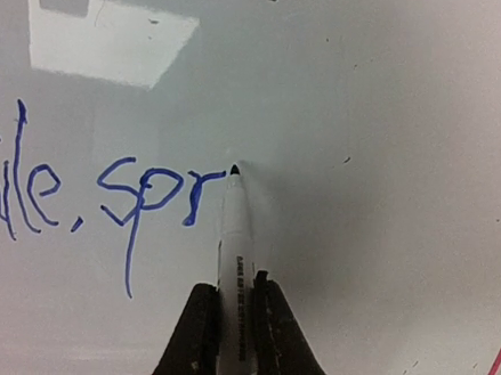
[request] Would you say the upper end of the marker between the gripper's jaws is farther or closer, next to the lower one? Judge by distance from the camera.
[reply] Farther.
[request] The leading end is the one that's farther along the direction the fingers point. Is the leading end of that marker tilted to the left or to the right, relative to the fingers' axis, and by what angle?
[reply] 0 degrees.
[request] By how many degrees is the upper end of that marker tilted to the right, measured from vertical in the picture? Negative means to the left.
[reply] -1
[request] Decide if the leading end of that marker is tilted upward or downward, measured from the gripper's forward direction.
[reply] Down.
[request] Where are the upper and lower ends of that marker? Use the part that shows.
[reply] (234, 164) and (238, 374)
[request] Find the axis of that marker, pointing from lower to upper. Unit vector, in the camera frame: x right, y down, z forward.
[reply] [-0.04, -0.47, 0.88]
